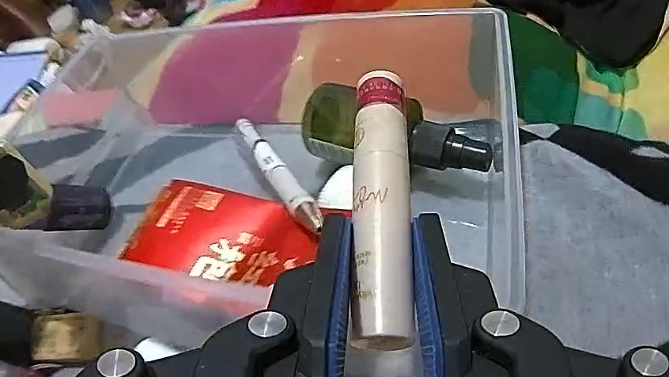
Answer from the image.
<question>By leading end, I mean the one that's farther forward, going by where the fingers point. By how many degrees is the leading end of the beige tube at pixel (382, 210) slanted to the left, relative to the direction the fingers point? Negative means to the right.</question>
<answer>-1</answer>
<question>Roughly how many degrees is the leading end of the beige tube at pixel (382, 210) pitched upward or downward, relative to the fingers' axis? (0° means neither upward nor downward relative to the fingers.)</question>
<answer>31° up.</answer>
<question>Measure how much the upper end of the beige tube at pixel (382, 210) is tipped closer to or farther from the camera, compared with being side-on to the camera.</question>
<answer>36° farther.</answer>
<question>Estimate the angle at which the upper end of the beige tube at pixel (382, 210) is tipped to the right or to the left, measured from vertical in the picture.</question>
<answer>0°.</answer>
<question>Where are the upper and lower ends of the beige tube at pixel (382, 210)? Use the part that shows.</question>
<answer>(382, 70) and (381, 349)</answer>
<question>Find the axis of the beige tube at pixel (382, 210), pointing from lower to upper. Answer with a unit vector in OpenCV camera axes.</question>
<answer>(0.06, -0.81, 0.58)</answer>
